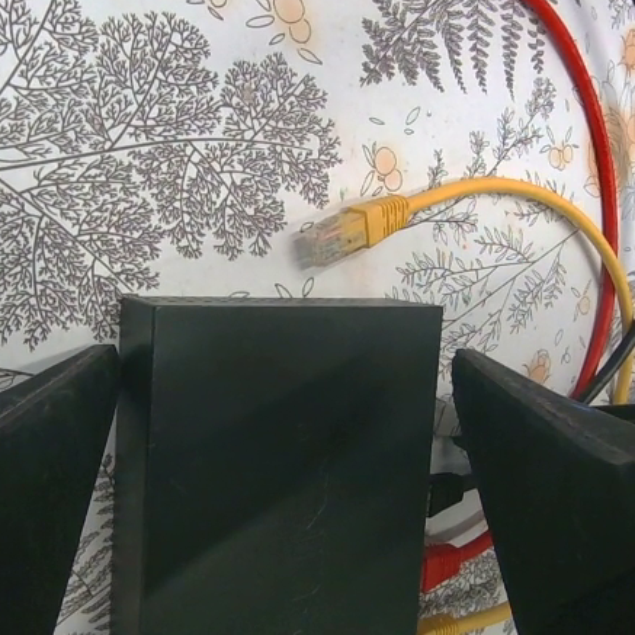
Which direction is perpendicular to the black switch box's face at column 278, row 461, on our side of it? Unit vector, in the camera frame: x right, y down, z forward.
[0.57, 0.13, -0.81]
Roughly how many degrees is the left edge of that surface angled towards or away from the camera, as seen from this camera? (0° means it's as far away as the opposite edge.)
33° towards
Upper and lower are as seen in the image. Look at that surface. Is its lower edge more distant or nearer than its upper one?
more distant
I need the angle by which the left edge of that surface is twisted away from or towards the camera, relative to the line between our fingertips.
33° towards
